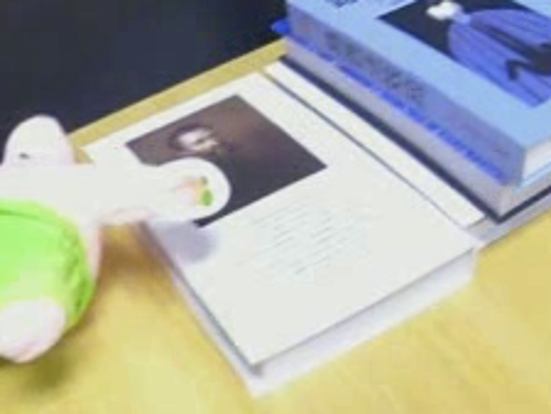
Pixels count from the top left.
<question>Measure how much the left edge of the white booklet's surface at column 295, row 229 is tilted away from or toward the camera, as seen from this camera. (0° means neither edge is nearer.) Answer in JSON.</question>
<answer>{"direction": "away", "degrees": 5}</answer>
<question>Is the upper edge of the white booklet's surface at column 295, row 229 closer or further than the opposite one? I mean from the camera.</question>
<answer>Further</answer>
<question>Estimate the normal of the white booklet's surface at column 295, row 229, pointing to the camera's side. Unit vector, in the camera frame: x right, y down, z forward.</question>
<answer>[-0.08, -0.73, -0.68]</answer>
